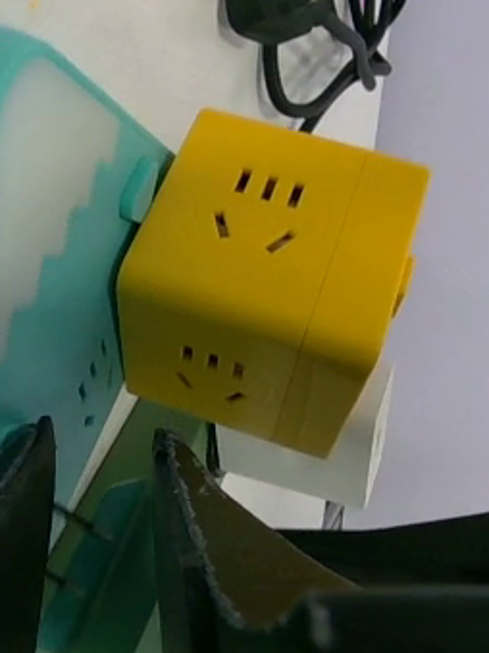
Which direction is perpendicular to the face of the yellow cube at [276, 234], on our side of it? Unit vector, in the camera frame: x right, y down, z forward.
[0.09, -0.50, -0.86]
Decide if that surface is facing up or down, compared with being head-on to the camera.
Up.
